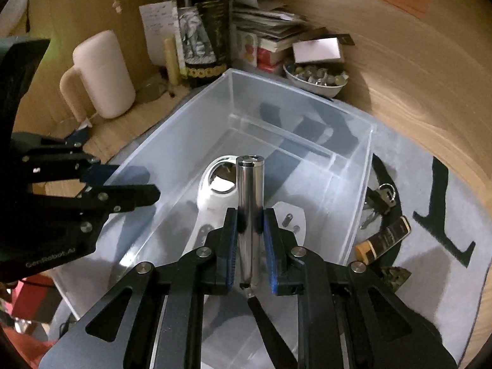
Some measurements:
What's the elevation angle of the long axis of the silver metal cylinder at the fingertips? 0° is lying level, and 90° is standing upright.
47 deg

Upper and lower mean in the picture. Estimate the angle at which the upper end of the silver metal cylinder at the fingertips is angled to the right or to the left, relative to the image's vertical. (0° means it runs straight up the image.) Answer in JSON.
{"direction": "right", "degrees": 1}

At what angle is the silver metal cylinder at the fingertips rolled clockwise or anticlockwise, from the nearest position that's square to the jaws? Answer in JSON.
{"direction": "none", "degrees": 0}

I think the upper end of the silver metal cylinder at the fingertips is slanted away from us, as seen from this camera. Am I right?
nope

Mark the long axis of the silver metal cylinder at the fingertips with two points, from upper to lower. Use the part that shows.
(x=250, y=154) and (x=249, y=293)

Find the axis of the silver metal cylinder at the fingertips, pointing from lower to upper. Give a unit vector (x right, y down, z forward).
x=0.00, y=-0.95, z=-0.30

